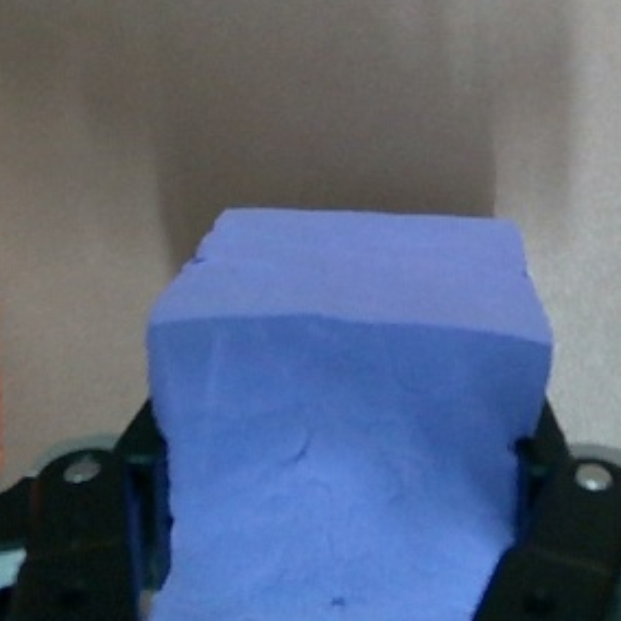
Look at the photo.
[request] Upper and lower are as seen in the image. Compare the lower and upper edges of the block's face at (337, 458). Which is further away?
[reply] The lower edge.
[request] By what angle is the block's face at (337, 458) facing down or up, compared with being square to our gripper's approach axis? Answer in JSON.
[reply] {"direction": "down", "degrees": 2}
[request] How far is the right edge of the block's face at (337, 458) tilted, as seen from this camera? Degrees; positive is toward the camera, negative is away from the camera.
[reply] 2
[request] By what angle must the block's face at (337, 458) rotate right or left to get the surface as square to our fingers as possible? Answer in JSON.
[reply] {"turn": "left", "degrees": 2}
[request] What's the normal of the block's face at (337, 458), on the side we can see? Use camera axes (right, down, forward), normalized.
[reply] [-0.07, 0.36, -0.93]
